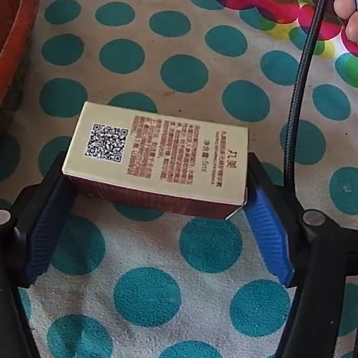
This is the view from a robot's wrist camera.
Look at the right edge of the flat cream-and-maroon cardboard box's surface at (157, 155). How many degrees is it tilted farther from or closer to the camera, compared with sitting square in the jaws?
farther from the camera by 2 degrees
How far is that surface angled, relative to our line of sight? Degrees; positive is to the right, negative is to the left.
3
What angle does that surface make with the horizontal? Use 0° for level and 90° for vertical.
5 degrees
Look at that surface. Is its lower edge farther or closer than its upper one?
closer
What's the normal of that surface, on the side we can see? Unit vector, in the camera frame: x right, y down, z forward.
x=0.11, y=-0.24, z=-0.96
